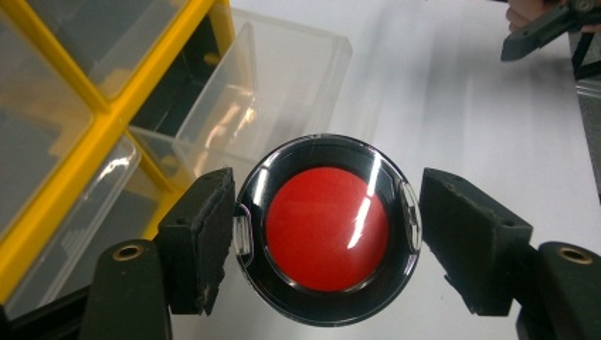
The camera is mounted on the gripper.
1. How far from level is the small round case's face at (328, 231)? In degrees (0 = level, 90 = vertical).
14 degrees
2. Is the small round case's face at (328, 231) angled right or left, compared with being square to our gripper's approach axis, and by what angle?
right by 1 degree
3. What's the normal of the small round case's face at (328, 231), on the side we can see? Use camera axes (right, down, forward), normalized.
x=0.02, y=-0.24, z=-0.97
